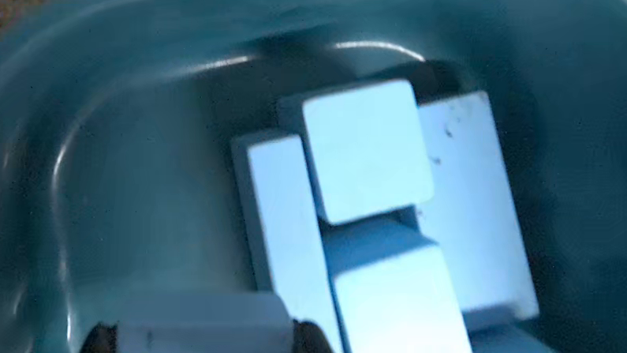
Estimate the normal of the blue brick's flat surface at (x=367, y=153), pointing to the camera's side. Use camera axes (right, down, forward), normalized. (0.29, 0.15, -0.94)
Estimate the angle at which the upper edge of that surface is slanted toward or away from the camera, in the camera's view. toward by 7°
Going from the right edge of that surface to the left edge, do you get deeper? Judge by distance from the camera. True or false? false
